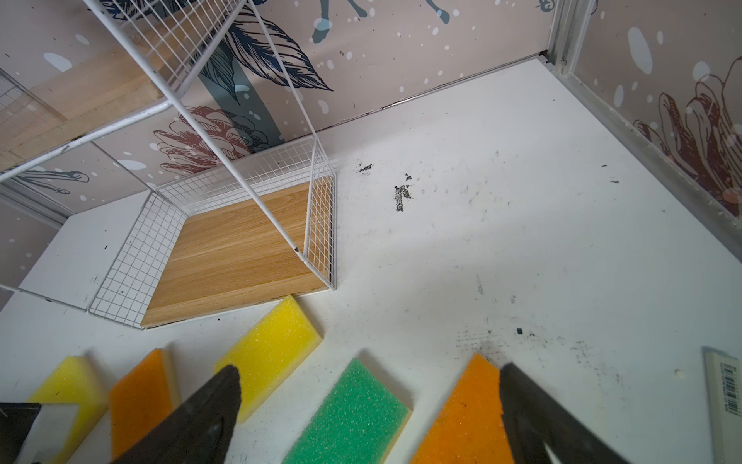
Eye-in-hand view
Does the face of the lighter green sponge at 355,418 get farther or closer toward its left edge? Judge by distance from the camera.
Farther
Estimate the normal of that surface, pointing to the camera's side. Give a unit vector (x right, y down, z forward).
(-0.25, -0.53, -0.81)
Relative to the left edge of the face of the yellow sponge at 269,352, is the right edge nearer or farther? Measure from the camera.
Nearer
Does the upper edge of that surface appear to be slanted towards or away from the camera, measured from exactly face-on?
Away
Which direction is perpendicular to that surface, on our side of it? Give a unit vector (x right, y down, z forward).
(-0.26, -0.54, -0.80)
